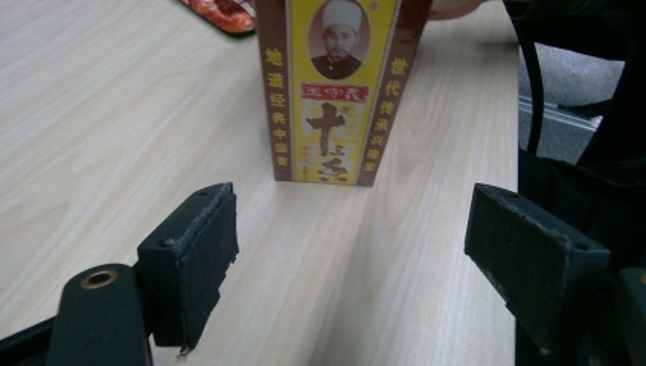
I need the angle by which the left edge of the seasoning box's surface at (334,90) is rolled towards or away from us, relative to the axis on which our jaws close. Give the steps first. Normal (right, down, forward): (-0.06, 0.81, -0.59)
Line between the fingertips: (1.00, 0.00, 0.00)
Result: away by 3 degrees
